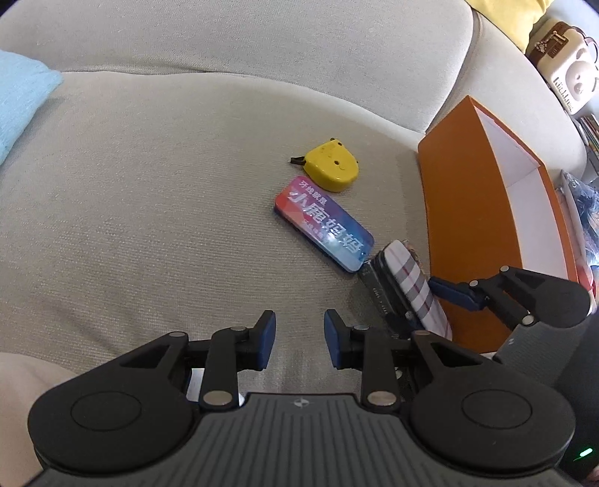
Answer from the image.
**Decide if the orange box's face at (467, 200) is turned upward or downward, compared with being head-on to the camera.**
up

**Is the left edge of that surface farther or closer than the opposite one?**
farther

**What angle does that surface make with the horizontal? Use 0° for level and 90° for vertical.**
90°

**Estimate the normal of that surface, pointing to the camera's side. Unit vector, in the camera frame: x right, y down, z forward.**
[-0.94, -0.24, -0.24]

